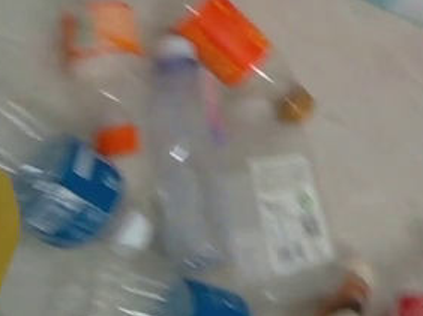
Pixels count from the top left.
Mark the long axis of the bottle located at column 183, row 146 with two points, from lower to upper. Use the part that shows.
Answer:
column 194, row 267 and column 173, row 35
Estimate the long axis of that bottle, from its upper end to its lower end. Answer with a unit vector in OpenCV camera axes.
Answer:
[0.13, 0.98, -0.14]
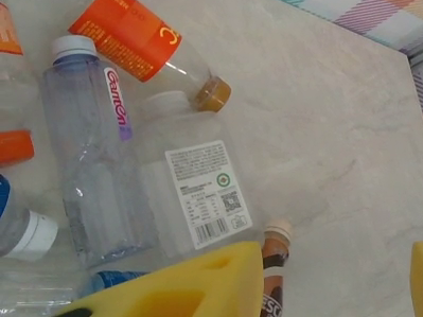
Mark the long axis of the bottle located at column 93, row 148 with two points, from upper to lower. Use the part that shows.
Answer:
column 71, row 35 and column 116, row 260
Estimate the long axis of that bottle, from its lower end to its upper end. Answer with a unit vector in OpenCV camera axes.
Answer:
[-0.24, -0.96, 0.10]
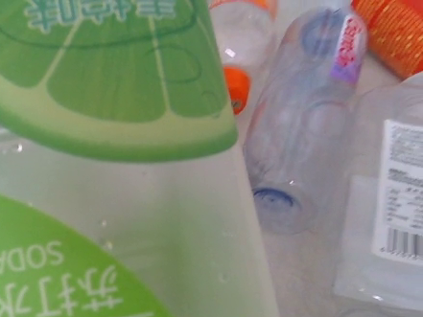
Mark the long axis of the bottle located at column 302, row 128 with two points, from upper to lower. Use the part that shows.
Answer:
column 333, row 2 and column 277, row 232
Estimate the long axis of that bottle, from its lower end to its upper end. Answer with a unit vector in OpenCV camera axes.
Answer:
[0.25, -0.81, 0.54]
